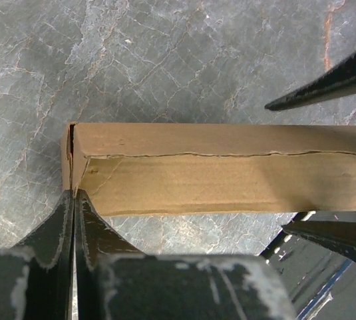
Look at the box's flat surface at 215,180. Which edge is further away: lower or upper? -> Lower
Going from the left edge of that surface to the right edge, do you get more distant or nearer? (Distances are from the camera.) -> More distant
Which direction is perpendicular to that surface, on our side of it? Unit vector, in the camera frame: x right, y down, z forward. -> x=0.40, y=0.20, z=-0.90
